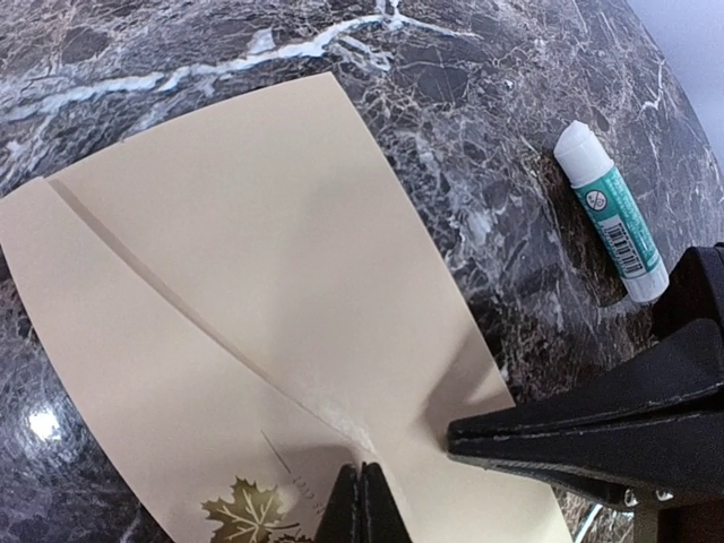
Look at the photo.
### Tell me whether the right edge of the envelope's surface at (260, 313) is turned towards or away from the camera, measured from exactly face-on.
away

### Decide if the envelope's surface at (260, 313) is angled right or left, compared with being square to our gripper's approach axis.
right

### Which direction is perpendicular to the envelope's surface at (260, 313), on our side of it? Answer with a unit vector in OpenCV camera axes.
x=0.40, y=-0.18, z=-0.90

